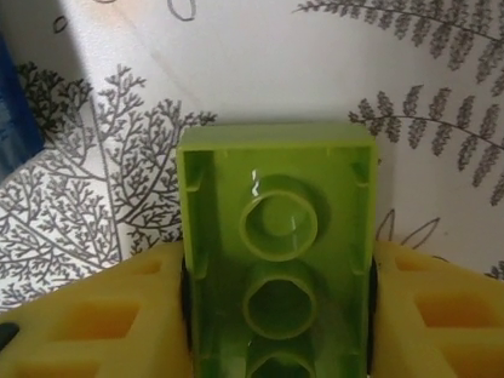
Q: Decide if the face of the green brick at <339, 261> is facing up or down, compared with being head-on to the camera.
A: down
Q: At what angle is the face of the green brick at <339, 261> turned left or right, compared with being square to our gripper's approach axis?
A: left by 1°
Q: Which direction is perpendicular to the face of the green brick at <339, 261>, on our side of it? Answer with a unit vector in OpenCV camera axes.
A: (-0.05, 0.41, -0.91)
